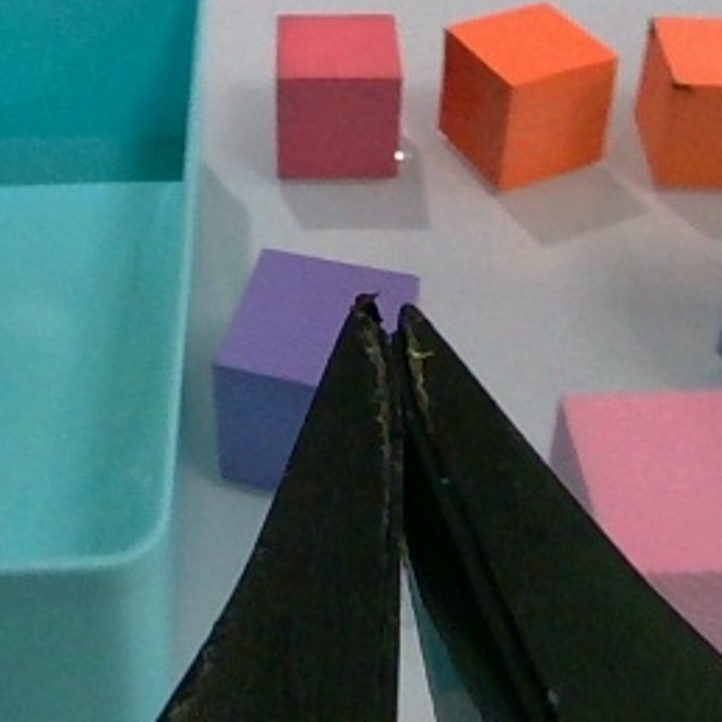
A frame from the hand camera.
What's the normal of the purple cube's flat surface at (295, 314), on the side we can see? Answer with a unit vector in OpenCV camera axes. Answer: [0.02, -0.70, -0.71]
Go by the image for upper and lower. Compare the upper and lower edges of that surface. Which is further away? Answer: The upper edge
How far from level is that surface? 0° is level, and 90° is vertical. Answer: 2 degrees
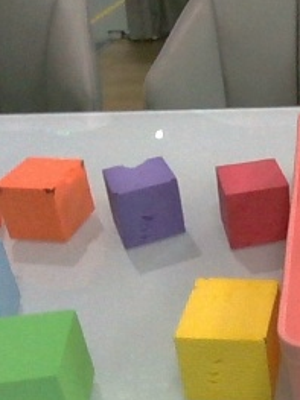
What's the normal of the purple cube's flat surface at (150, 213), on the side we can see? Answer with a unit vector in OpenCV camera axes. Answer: [0.25, 0.51, -0.82]
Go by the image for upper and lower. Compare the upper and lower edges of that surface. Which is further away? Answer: The lower edge
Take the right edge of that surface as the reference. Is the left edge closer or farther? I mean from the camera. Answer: Closer
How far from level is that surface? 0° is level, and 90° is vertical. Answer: 86 degrees
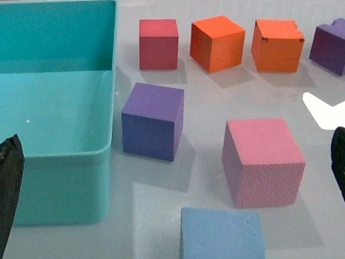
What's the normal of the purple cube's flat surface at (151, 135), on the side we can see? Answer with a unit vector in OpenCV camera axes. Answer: [-0.20, 0.69, -0.70]
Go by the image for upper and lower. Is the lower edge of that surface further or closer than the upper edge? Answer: Further
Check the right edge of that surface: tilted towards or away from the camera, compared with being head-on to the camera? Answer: Towards the camera
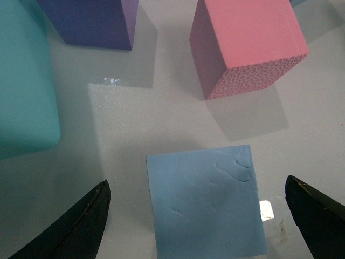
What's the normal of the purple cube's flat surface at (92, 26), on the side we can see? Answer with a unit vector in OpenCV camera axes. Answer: [-0.07, 0.98, -0.16]
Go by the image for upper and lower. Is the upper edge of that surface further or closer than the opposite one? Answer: Closer
